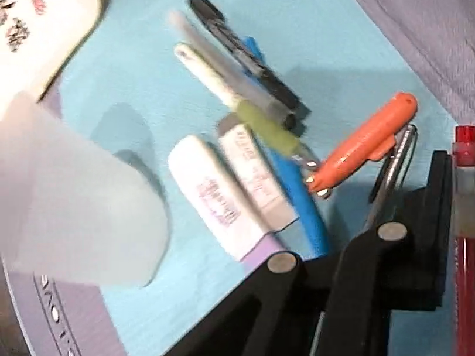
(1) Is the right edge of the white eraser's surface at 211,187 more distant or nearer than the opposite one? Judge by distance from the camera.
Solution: nearer
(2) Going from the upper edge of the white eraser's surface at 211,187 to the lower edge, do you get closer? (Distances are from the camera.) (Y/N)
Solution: Y
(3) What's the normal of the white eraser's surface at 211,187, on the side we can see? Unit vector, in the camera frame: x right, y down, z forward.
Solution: (-0.41, -0.18, -0.89)
